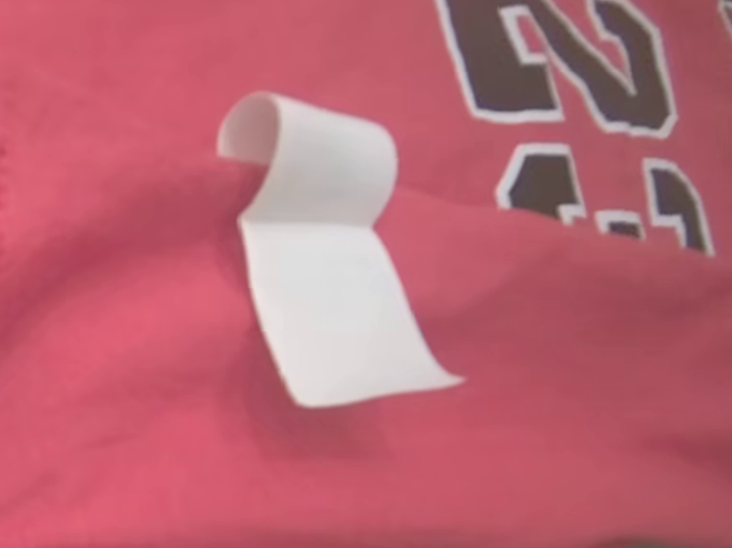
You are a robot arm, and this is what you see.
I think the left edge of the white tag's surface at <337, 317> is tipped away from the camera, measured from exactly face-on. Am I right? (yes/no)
no
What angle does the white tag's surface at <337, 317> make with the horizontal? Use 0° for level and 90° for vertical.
14°
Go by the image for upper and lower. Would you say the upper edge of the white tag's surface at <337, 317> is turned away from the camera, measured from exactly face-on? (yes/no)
yes
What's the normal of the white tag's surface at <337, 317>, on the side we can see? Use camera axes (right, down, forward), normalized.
(0.60, -0.51, -0.62)
